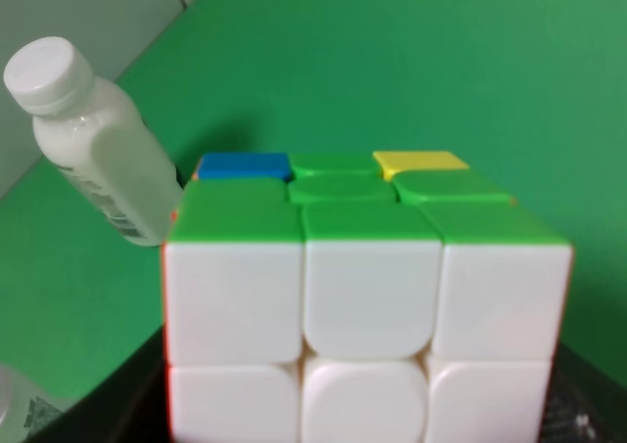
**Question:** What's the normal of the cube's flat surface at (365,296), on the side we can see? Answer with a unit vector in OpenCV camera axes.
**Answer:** x=0.07, y=0.38, z=-0.92

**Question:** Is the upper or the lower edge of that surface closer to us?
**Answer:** The upper edge

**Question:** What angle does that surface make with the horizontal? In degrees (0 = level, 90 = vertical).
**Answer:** 54 deg

